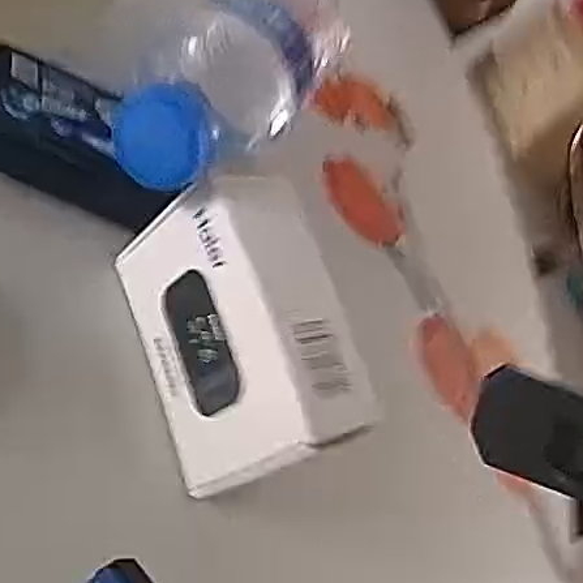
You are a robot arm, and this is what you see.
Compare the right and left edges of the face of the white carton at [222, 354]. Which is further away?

The left edge

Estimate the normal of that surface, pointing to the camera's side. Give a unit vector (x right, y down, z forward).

x=-0.62, y=0.08, z=-0.78

